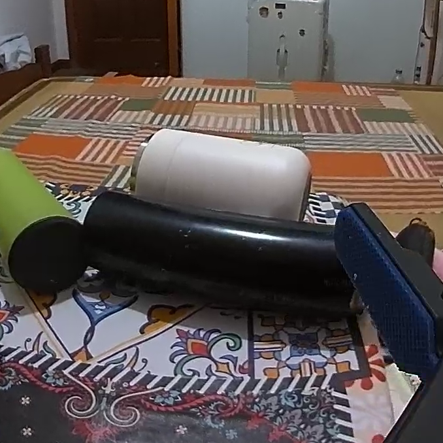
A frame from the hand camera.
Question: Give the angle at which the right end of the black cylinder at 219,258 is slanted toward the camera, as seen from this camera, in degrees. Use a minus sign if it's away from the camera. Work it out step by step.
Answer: Ends: right 356,280; left 82,224
Axis, left to right (right, down, forward): x=0.97, y=0.19, z=-0.18
Result: 11

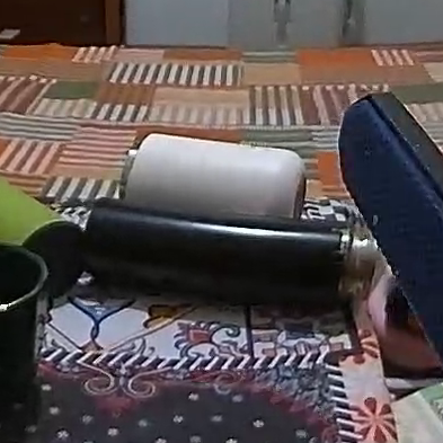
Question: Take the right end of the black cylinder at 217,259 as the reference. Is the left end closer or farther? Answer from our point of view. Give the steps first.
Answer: Ends: left 82,240; right 352,268
Axis, right to left (right, down, forward): x=-0.98, y=-0.12, z=0.14
Result: farther

